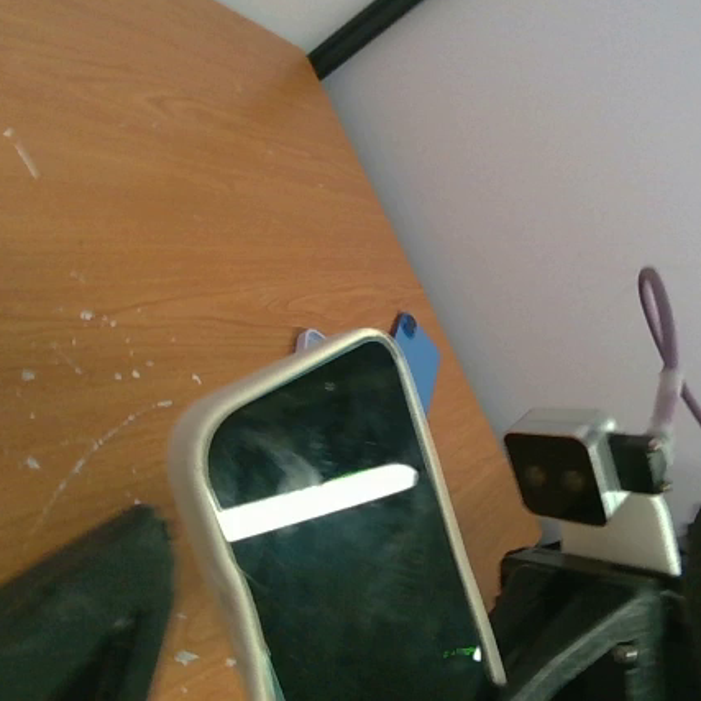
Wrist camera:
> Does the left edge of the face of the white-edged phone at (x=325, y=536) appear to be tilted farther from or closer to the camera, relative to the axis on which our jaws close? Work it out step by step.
Normal (right, down, forward): x=0.69, y=-0.09, z=-0.72
Line between the fingertips: x=0.99, y=0.00, z=-0.12
Result: Closer.
